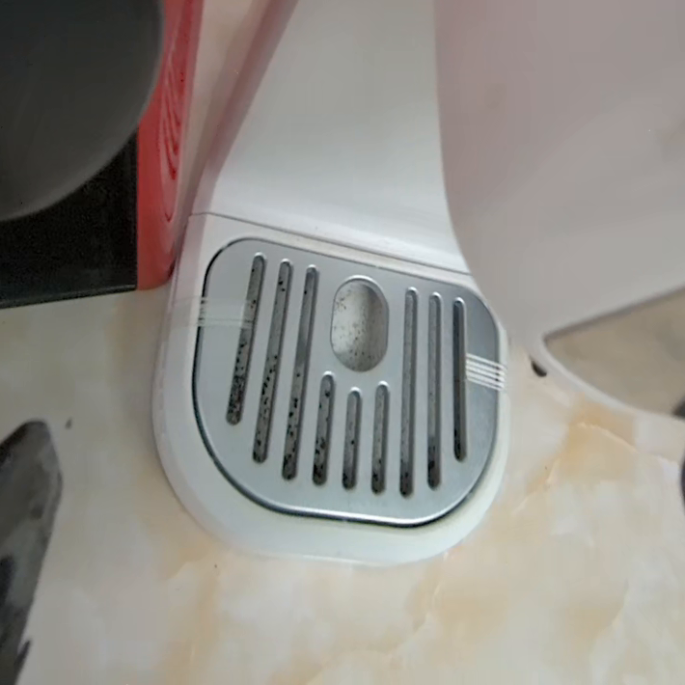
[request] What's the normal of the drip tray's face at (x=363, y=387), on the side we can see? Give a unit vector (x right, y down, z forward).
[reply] x=0.33, y=-0.23, z=-0.92
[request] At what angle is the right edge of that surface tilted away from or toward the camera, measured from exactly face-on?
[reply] 21° away from the camera
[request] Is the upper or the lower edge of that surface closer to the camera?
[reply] The lower edge
